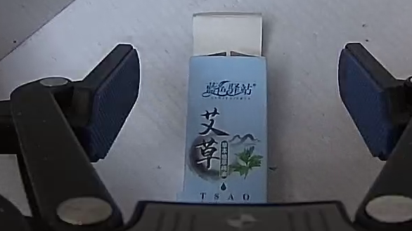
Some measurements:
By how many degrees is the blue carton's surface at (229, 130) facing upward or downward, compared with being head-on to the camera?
10° upward.
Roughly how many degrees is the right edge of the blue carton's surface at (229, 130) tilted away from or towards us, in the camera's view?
1° towards us.
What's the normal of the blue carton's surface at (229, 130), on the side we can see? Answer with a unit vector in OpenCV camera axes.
[-0.05, -0.19, -0.98]
